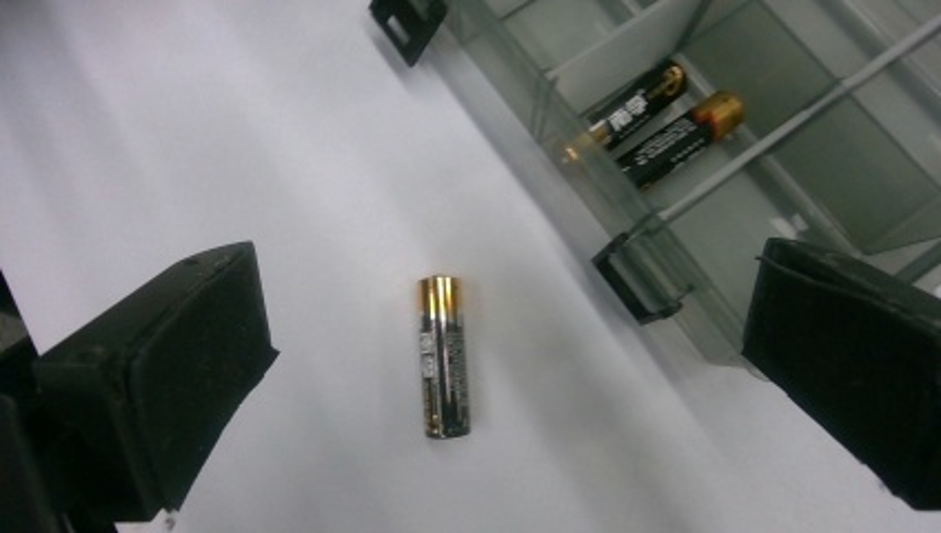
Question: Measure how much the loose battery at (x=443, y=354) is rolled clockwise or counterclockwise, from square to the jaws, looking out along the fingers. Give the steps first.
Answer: Ends: upper (x=439, y=276); lower (x=447, y=437)
Axis, lower to upper (right, down, forward): [-0.06, -0.99, 0.16]
Fingers: [-0.01, -0.31, 0.95]
Result: 4 degrees counterclockwise

